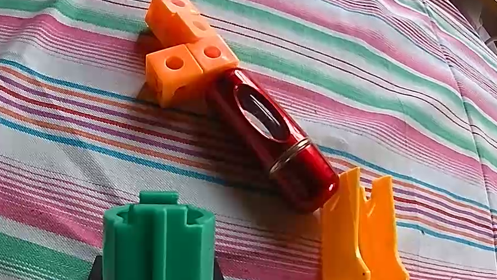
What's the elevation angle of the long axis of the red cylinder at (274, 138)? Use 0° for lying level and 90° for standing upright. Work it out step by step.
Ends: upper (220, 76); lower (324, 203)
Axis, lower to upper (right, down, forward): x=-0.62, y=-0.75, z=0.23
Up: x=0.35, y=-0.52, z=-0.78
Result: 0 degrees
